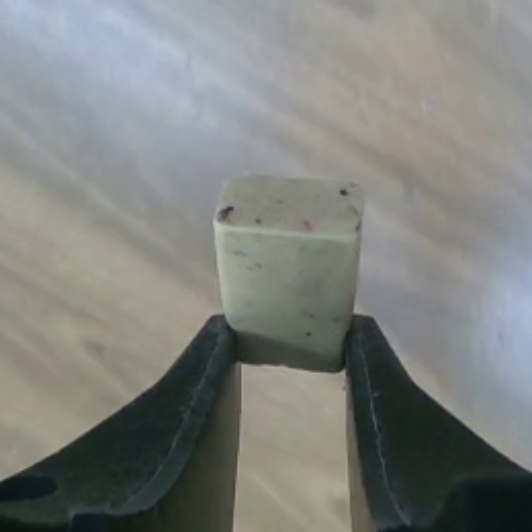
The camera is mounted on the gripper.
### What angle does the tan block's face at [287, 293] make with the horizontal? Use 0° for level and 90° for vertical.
20 degrees

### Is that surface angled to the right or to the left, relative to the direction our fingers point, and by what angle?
7 degrees left

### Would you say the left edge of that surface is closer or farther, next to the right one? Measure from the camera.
farther

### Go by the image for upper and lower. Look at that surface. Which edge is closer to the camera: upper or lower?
upper

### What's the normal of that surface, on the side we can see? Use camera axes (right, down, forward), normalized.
(-0.17, 0.68, -0.72)

